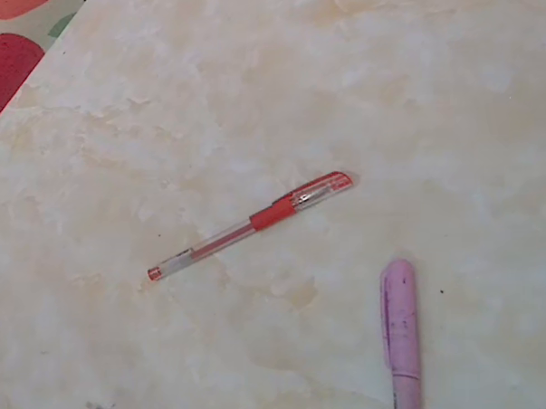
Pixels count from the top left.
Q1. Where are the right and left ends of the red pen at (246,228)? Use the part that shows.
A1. (349,174) and (149,278)

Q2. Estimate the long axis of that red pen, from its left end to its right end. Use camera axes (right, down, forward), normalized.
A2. x=0.86, y=-0.46, z=-0.21

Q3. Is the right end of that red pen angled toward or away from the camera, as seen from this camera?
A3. toward

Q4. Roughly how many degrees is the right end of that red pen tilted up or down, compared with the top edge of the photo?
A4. 27 degrees up

